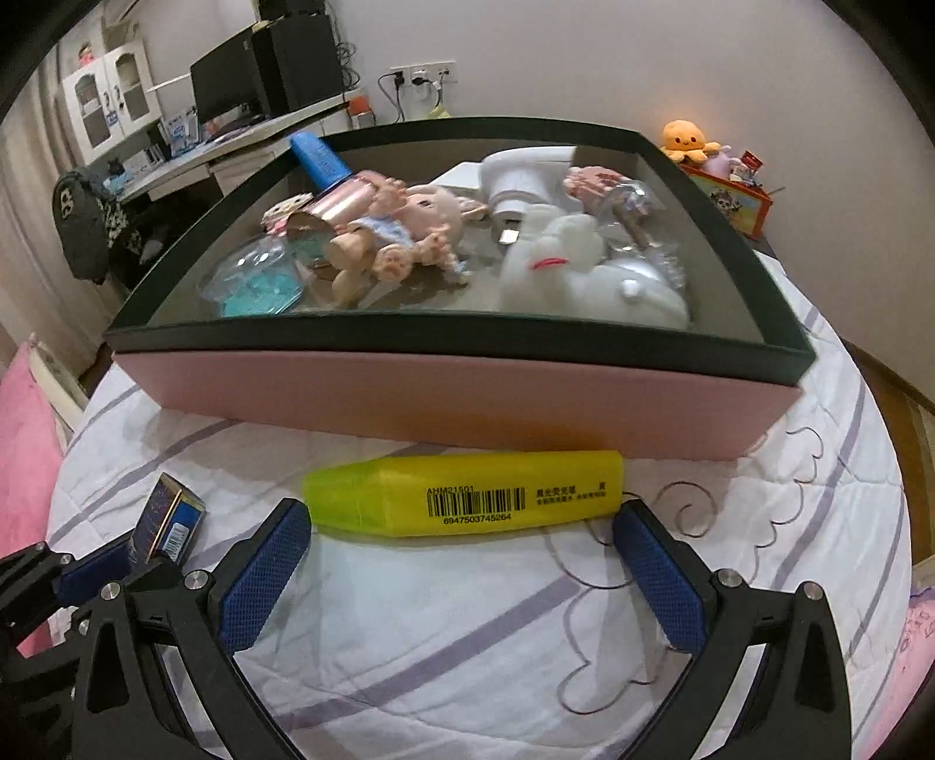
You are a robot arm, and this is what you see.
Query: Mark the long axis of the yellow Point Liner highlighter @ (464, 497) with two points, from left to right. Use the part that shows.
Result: (304, 504) and (624, 476)
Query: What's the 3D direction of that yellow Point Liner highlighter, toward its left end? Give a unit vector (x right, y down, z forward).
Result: x=-1.00, y=0.08, z=-0.04
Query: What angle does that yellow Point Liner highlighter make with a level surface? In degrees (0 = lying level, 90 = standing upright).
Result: 3°.
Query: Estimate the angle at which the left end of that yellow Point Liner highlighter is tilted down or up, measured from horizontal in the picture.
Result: 5° down.
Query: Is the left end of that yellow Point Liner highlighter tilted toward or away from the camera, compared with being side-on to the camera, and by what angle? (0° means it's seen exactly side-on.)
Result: 1° toward.
